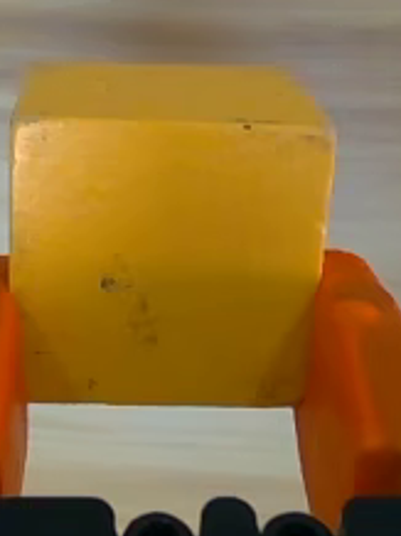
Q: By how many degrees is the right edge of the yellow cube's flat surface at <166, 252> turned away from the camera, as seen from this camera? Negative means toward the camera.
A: 2
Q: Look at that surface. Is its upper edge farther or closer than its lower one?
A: closer
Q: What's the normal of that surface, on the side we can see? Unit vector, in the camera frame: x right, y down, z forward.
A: [0.06, 0.39, -0.92]
